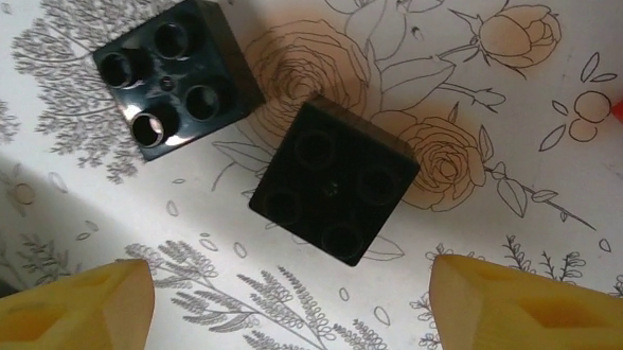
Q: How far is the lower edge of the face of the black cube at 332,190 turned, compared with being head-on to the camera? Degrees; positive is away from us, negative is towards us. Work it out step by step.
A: Normal (right, down, forward): x=-0.14, y=0.35, z=-0.93
Result: 23
